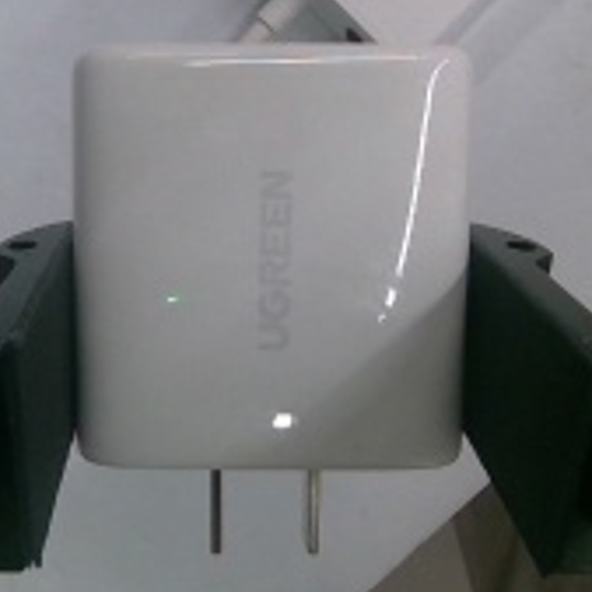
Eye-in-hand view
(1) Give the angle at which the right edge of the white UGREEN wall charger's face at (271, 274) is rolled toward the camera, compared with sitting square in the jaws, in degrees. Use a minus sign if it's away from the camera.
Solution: 1
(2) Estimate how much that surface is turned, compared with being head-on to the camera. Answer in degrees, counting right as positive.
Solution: 5
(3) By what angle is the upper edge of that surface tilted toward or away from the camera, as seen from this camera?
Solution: 6° toward
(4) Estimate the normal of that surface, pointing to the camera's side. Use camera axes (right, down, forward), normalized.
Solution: (0.11, 0.14, -0.98)
